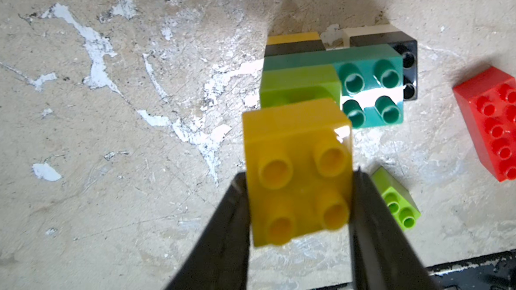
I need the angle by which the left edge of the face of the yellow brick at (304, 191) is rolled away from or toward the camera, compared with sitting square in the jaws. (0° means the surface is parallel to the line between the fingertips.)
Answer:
toward by 8 deg
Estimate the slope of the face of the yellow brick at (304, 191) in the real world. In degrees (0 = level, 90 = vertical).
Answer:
13 deg
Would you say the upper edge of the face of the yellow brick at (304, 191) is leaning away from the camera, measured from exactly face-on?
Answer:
no
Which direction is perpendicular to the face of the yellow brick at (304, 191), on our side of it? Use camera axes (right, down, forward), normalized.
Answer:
[-0.01, 0.35, -0.94]
